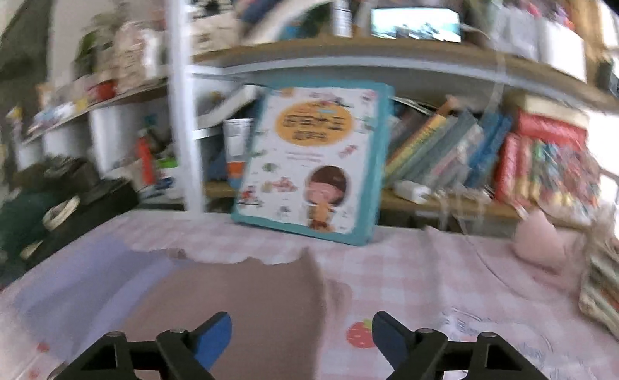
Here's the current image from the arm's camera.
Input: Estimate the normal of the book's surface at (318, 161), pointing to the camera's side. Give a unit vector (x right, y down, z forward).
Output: (-0.33, -0.26, -0.91)
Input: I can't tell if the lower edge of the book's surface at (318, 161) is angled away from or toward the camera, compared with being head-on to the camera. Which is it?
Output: toward
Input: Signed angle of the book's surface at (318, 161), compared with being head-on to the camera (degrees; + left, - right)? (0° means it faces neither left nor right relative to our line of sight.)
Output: 19
